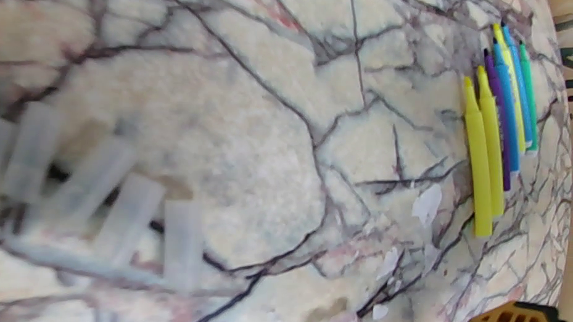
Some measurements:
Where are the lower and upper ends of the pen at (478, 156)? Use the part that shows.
(483, 237) and (465, 77)
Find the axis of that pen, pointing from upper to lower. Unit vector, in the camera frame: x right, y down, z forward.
(0.21, 0.97, 0.13)
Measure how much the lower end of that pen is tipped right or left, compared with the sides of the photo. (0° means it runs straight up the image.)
6 degrees right
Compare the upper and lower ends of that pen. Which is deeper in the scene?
lower
